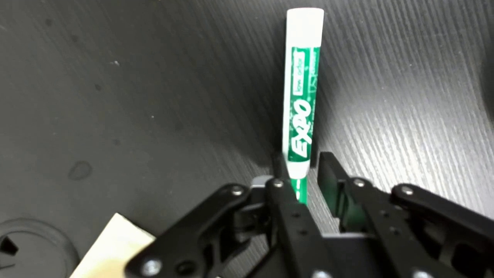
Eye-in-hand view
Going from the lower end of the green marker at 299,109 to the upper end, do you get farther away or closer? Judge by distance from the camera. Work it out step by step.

Ends: upper 304,8; lower 295,203
Axis, lower to upper (right, down, forward): x=-0.01, y=-0.95, z=-0.30
Result: Closer.

